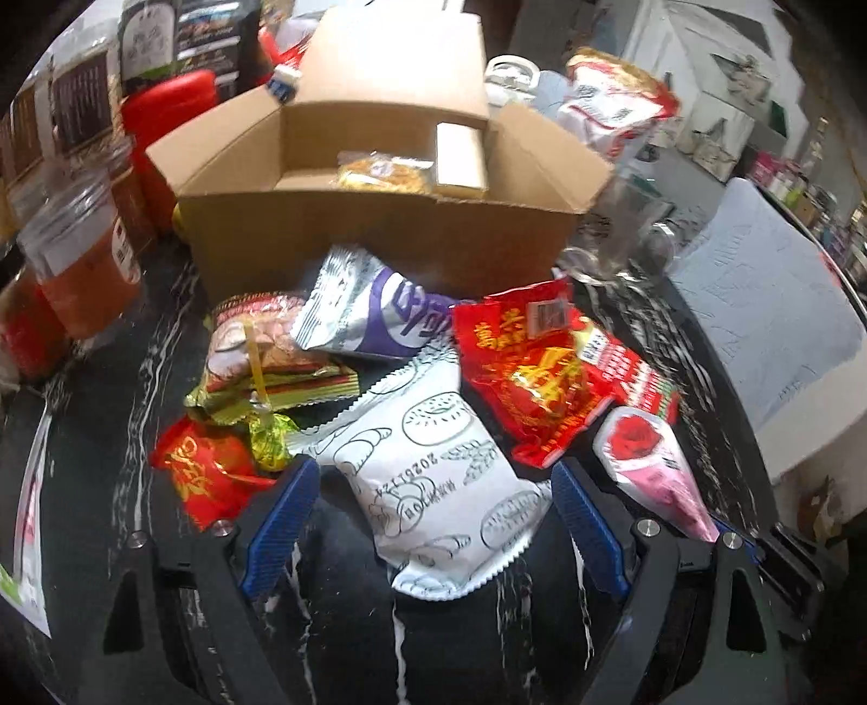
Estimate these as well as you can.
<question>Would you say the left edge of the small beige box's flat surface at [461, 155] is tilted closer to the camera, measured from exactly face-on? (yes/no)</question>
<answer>yes</answer>
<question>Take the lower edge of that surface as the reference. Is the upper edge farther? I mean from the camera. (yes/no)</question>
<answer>yes</answer>
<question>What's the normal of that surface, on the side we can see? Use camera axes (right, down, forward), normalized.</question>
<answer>[0.20, -0.25, -0.95]</answer>
